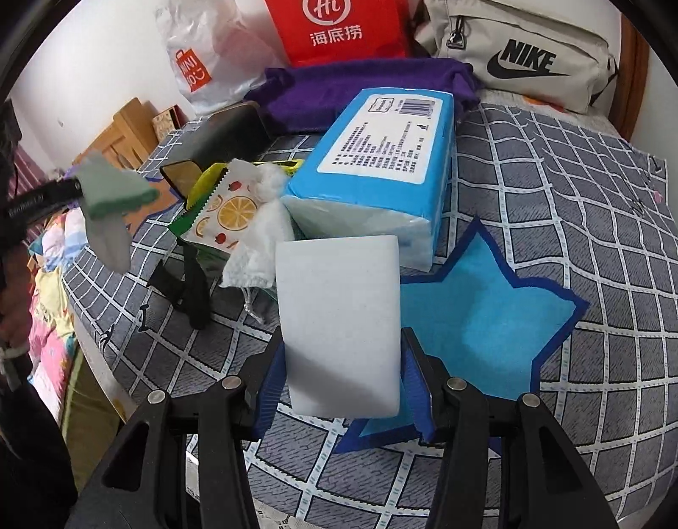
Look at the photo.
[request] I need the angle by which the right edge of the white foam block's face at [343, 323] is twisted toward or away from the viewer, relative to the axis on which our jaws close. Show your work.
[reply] Normal (right, down, forward): x=-0.14, y=-0.08, z=-0.99
Line between the fingertips: x=1.00, y=0.00, z=-0.02
Result: 7° toward the viewer
